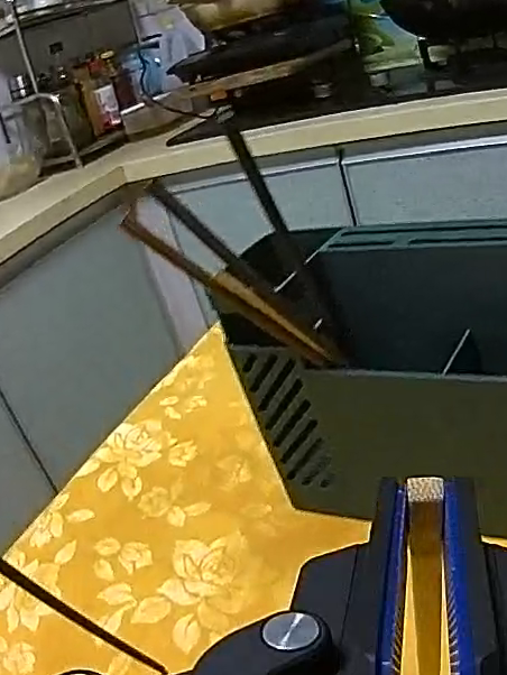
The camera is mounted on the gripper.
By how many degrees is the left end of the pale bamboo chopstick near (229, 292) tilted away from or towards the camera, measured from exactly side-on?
towards the camera by 7 deg
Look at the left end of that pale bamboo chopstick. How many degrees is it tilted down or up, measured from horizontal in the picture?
up by 33 deg
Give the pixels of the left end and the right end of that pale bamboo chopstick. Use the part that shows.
(121, 220) and (337, 363)
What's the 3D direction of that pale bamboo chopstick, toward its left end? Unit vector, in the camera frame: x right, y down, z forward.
(-0.83, -0.53, -0.19)
